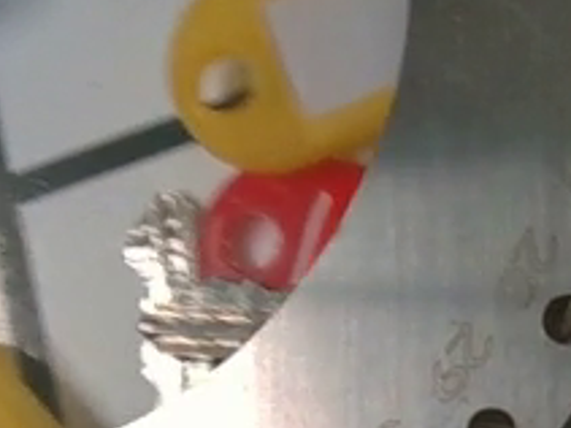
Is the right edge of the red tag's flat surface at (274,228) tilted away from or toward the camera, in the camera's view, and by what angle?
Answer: 25° toward
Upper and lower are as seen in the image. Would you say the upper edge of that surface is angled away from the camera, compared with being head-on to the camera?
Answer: yep
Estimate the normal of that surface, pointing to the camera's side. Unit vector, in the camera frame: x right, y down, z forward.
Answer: x=-0.40, y=-0.23, z=-0.89
